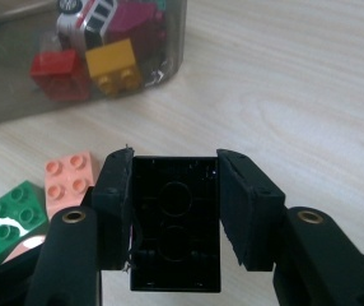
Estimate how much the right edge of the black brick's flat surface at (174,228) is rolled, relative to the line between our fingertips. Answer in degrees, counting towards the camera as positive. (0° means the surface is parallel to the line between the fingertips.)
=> 3
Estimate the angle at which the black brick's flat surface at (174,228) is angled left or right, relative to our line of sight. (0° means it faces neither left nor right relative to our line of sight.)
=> 2 degrees right.
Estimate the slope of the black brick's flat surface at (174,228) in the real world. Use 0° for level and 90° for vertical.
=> 15 degrees.
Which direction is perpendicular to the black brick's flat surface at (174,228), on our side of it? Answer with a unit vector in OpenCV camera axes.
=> x=0.06, y=-0.13, z=-0.99
